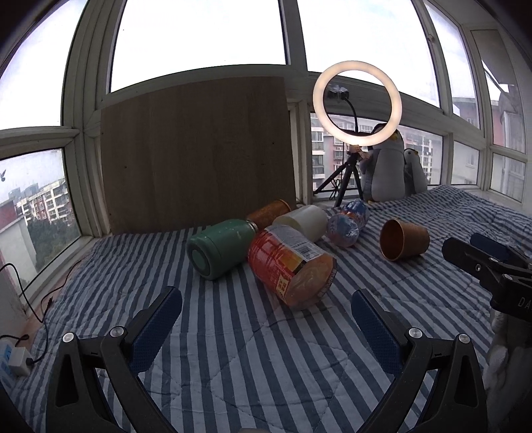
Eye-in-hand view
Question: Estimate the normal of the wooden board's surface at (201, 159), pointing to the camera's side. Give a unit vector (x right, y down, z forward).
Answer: [0.18, 0.20, -0.96]

